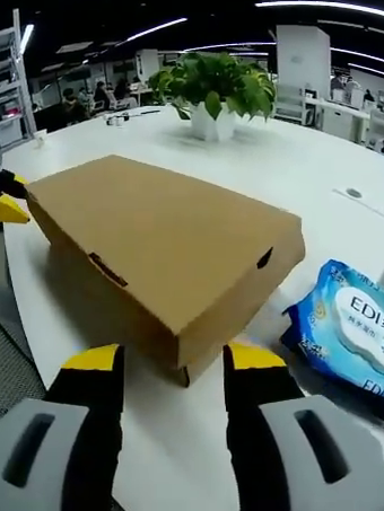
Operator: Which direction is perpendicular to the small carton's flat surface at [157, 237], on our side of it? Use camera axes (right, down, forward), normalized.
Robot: [-0.01, -0.76, -0.65]
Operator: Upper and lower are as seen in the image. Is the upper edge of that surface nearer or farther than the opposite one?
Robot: farther
